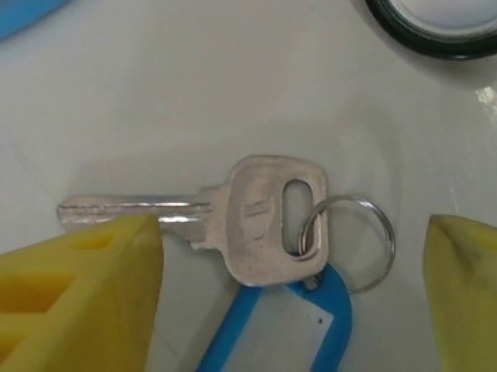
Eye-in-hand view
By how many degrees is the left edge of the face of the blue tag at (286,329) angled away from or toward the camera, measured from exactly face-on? 1° away
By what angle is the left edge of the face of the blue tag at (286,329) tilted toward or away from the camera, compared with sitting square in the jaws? 0°
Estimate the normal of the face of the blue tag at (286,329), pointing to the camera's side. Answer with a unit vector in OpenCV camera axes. [-0.08, -0.19, -0.98]
